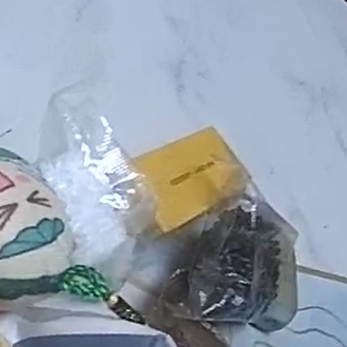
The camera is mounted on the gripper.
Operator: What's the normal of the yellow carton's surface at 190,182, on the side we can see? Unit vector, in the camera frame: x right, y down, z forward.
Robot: [0.69, -0.45, -0.56]
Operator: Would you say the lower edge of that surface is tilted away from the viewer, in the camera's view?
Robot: No
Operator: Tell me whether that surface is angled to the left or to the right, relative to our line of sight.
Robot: To the right
